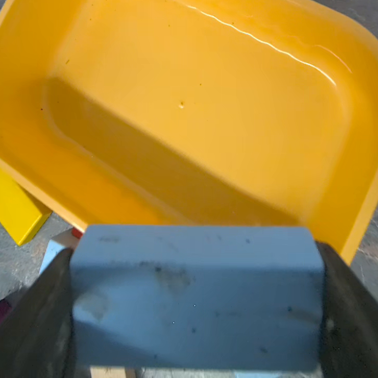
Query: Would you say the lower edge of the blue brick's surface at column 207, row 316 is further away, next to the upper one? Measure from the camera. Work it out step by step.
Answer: Normal (right, down, forward): (-0.02, 0.31, -0.95)
Result: Yes.
